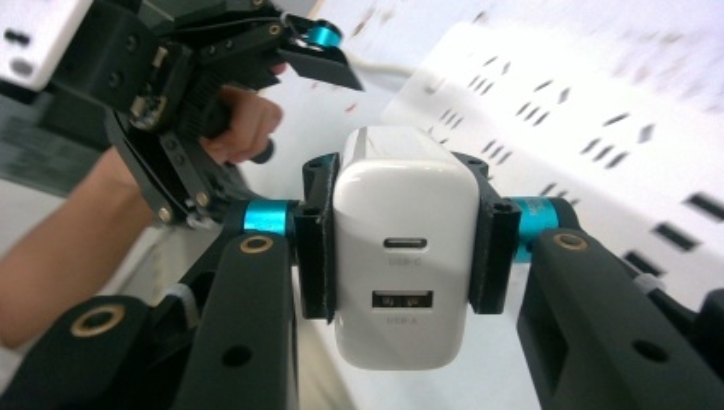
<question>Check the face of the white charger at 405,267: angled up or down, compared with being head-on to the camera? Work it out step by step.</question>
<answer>Normal (right, down, forward): [-0.05, 0.32, -0.95]
Result: down</answer>
